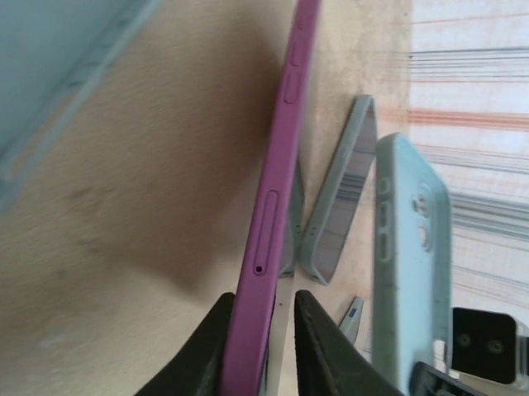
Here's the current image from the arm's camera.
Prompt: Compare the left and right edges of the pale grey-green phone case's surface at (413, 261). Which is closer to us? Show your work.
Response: Normal (right, down, forward): x=0.76, y=-0.11, z=-0.65
Result: Left

